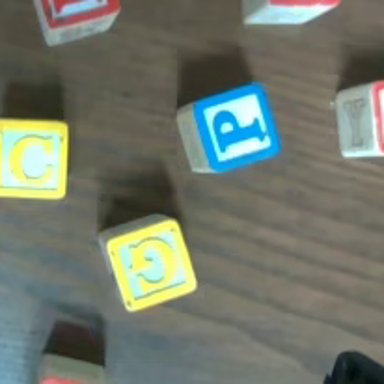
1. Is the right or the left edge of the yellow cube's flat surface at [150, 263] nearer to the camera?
Left
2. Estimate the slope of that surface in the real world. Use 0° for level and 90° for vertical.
1°
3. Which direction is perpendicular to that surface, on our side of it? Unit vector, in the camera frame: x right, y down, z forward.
[0.26, 0.05, -0.96]
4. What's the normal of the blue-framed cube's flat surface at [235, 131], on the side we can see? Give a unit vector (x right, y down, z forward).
[0.26, 0.04, -0.96]
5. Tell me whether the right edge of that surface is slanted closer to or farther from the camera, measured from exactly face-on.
Farther
